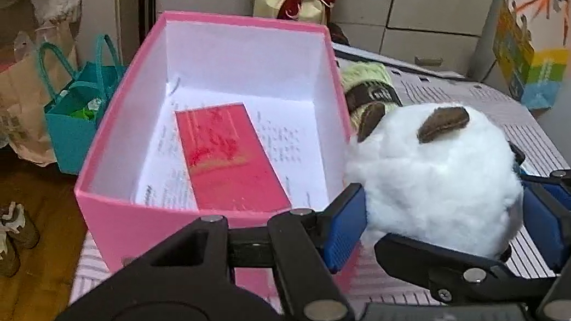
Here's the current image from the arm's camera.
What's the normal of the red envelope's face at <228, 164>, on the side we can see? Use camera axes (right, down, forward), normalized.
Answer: x=0.06, y=-0.74, z=-0.67
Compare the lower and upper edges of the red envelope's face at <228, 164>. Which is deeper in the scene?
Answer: Upper.
